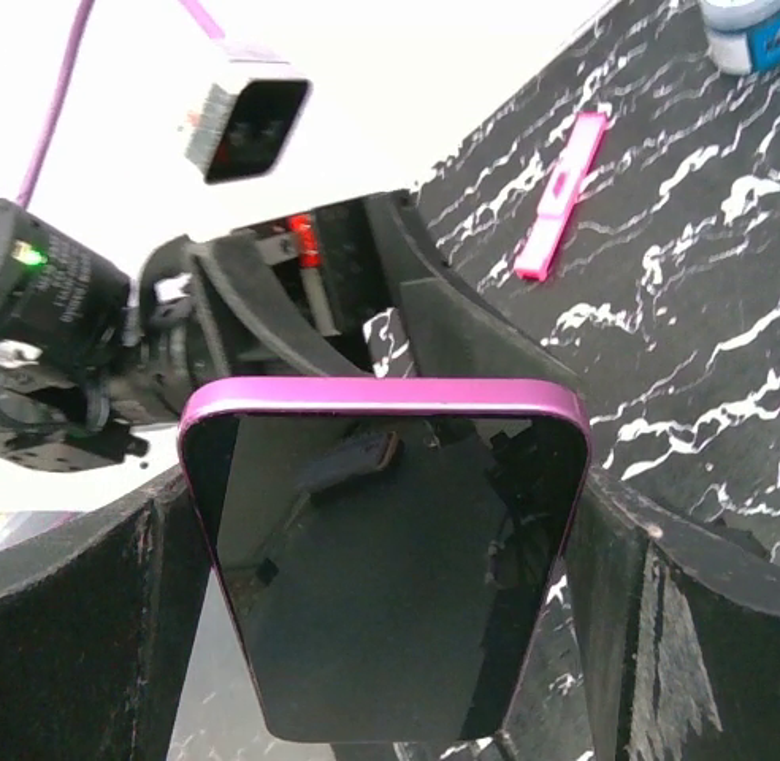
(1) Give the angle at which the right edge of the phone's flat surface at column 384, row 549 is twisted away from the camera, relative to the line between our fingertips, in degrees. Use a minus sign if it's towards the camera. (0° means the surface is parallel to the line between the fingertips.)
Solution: 1
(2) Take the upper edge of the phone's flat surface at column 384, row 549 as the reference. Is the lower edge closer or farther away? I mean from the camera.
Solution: farther away
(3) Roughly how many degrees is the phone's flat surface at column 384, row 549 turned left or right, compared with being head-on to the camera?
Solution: 0°
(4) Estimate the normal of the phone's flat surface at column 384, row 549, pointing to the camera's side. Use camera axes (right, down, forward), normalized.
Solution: [0.00, 0.59, -0.80]
